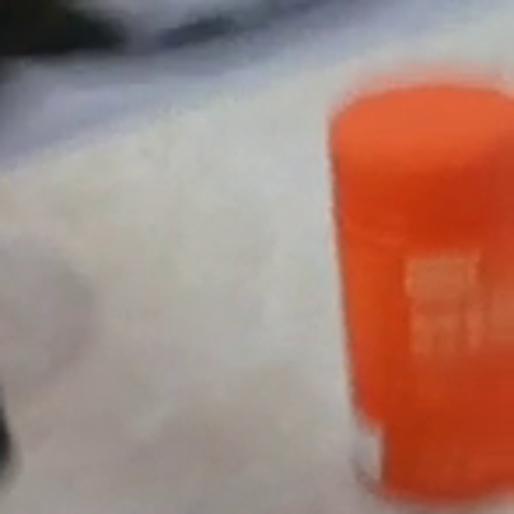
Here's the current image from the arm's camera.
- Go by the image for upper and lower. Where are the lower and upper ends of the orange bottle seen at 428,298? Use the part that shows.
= 445,508 and 404,86
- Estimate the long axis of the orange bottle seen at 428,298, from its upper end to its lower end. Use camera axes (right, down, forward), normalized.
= x=0.14, y=0.89, z=0.44
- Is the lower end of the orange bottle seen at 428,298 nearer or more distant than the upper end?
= more distant
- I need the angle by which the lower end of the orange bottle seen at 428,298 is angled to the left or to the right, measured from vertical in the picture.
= 6 degrees right
